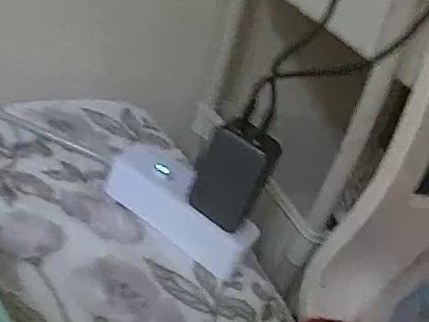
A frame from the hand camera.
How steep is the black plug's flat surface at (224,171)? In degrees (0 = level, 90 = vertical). 88 deg
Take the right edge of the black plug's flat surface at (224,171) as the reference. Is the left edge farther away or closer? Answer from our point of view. farther away
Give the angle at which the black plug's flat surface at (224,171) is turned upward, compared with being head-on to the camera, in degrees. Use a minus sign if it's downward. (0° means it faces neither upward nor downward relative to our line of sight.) -19
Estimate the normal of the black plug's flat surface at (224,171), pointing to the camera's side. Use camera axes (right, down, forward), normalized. (-0.31, 0.30, -0.91)
